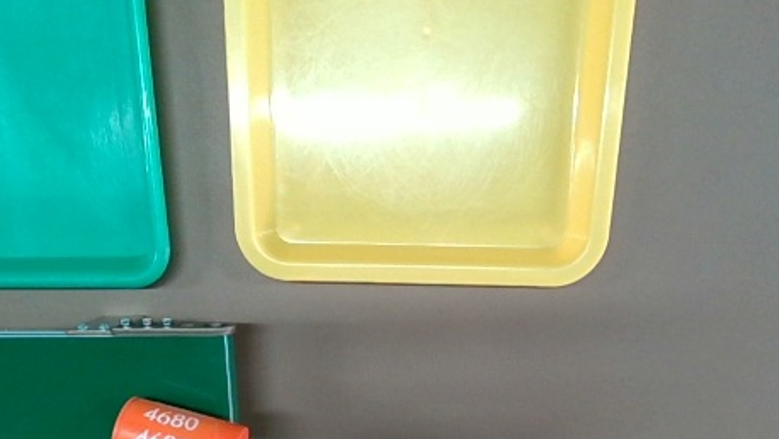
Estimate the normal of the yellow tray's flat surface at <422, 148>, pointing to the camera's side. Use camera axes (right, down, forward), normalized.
(-0.03, 0.04, -1.00)

